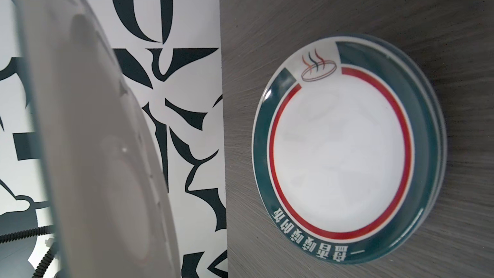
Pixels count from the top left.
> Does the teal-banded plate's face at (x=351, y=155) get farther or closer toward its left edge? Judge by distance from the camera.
Farther
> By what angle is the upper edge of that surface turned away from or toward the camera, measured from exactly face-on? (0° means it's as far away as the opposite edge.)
3 degrees toward
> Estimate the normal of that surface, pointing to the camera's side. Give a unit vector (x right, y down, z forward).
x=-0.88, y=0.02, z=-0.48
